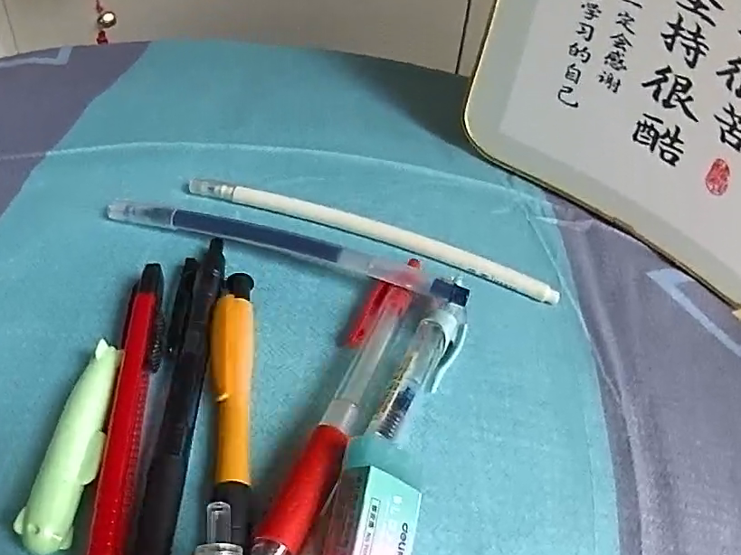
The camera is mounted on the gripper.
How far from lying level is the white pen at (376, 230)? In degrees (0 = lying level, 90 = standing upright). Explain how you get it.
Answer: Ends: right (558, 300); left (187, 185)
Axis, left to right (right, down, forward): (0.95, 0.30, -0.09)
Up: (0.17, -0.74, -0.65)
Result: 0 degrees.
